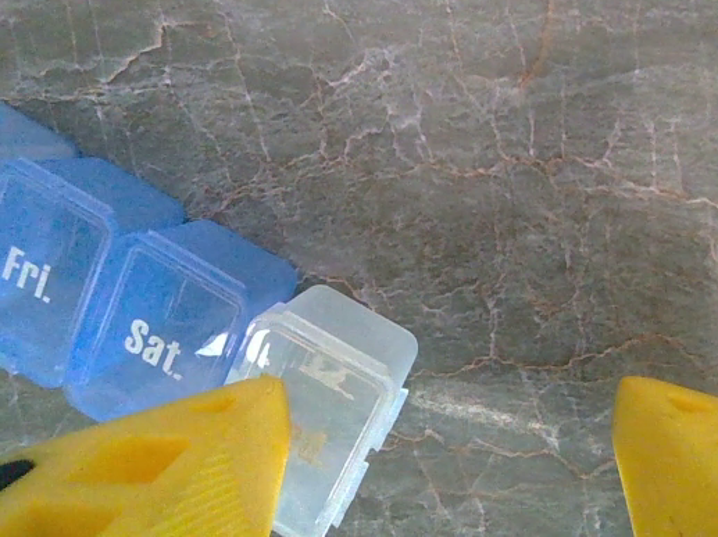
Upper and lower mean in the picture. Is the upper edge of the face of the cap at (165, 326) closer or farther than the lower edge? Closer.
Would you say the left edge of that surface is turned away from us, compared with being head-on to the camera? Yes.
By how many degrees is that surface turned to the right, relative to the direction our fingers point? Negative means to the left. -9
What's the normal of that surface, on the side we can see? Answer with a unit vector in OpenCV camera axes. [-0.31, 0.22, -0.93]
